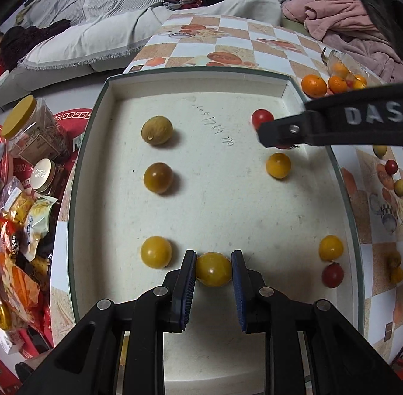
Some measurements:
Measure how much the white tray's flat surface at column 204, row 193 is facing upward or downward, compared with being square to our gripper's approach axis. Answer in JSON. {"direction": "up", "degrees": 33}
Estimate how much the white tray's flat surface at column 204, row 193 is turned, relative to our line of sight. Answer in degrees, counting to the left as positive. -4
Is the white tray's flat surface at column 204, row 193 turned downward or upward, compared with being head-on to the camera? up
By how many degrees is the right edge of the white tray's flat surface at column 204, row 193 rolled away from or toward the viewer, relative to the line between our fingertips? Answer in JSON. {"direction": "away", "degrees": 5}
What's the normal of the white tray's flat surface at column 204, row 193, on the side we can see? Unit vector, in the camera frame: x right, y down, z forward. (0.04, -0.34, -0.94)
